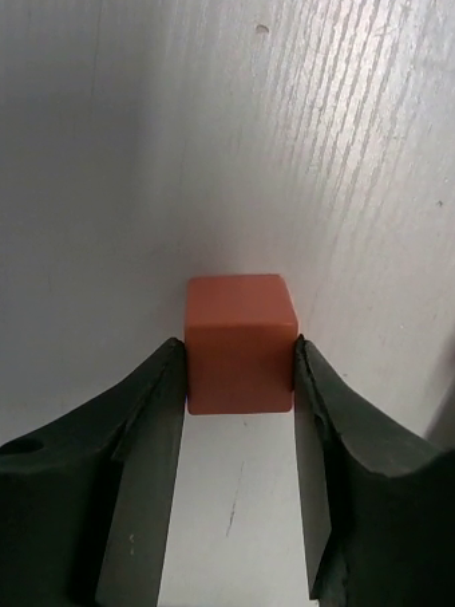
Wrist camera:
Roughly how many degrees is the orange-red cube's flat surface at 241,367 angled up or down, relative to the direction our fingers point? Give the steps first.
Normal (right, down, forward): [0.06, 0.48, -0.87]
Fingers: [0.05, -0.79, 0.61]
Result: 23° up.
